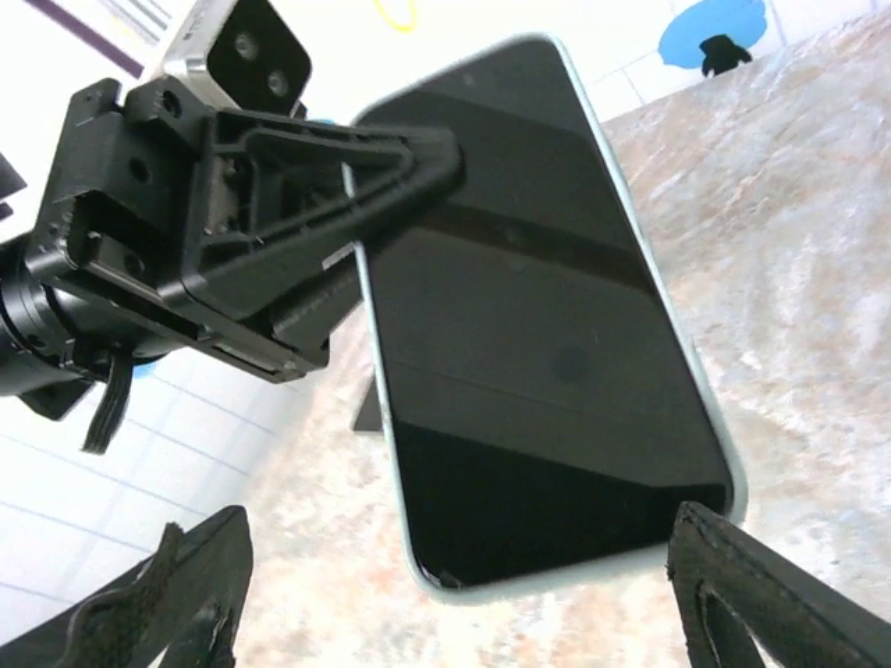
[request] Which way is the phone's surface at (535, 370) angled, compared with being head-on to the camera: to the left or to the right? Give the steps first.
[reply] Normal (right, down, forward): (-0.33, -0.36, -0.87)
Result: to the left
